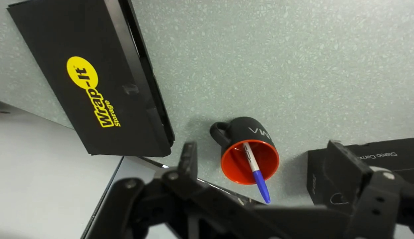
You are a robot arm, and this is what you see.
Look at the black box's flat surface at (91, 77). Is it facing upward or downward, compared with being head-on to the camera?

downward

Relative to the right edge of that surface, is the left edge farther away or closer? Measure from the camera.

farther away

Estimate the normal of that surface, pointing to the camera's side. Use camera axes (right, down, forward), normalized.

(-0.26, 0.56, -0.79)

